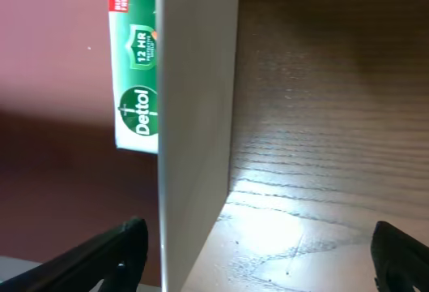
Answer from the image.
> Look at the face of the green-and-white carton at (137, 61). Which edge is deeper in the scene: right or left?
left
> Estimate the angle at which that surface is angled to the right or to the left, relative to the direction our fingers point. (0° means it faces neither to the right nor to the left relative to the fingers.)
11° left
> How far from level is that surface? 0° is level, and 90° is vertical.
4°
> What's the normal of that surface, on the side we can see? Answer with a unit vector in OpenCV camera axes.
x=-0.33, y=0.29, z=-0.89
